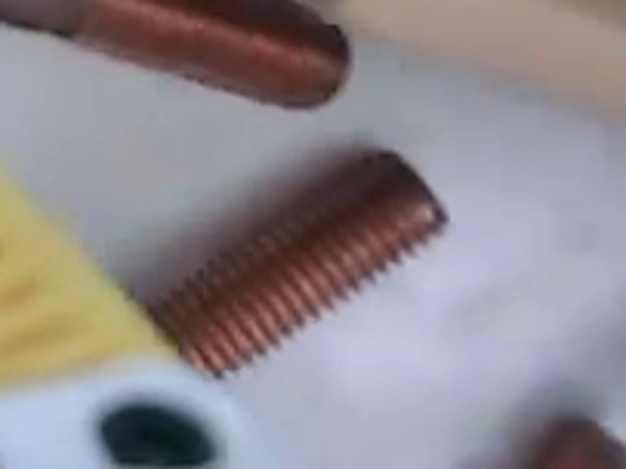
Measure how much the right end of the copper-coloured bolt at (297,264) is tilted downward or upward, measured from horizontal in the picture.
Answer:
37° upward
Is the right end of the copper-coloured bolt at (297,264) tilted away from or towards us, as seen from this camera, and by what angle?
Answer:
3° towards us
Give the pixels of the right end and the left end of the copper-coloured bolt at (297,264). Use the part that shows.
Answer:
(416,173) and (180,353)
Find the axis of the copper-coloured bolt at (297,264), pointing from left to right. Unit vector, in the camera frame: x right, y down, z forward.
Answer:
[0.78, -0.63, -0.04]
